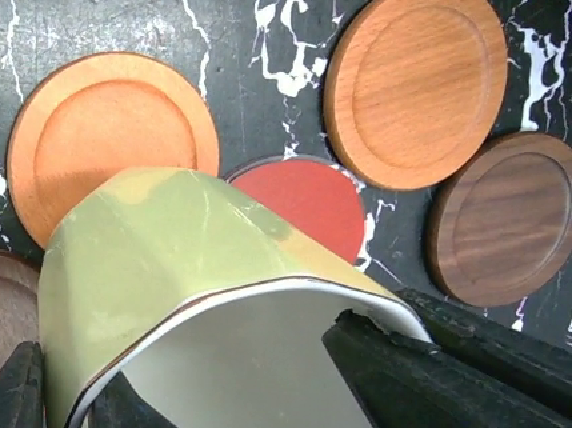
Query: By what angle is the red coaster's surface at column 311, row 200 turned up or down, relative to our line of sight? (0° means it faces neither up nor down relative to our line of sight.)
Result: down by 11°
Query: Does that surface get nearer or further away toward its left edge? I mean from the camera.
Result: nearer
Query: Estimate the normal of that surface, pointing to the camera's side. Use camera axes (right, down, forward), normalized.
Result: [0.52, 0.18, -0.84]
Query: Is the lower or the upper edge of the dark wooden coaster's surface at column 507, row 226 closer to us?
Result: upper
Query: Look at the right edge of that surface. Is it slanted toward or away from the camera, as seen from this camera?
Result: away
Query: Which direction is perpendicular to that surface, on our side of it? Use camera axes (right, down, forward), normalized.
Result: [0.51, 0.19, -0.84]
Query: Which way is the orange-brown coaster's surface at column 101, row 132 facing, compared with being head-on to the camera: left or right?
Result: right
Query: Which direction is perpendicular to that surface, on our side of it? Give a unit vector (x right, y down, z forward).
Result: [0.52, 0.19, -0.83]
